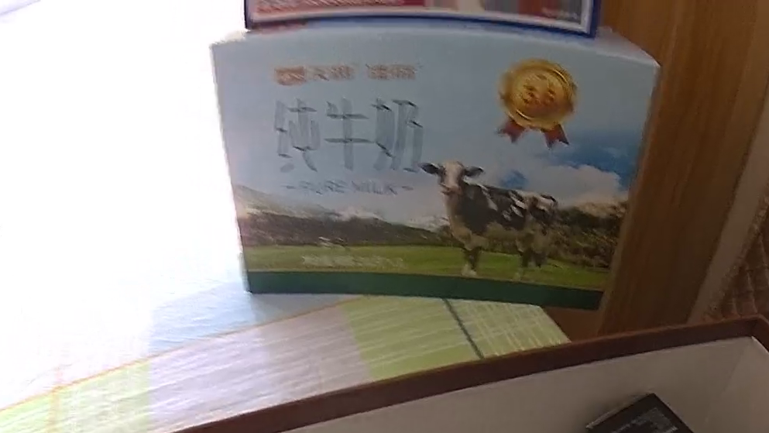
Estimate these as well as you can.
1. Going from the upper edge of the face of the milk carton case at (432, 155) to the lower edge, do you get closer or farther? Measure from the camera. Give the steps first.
Normal (right, down, forward): x=-0.09, y=0.44, z=-0.90
Result: farther
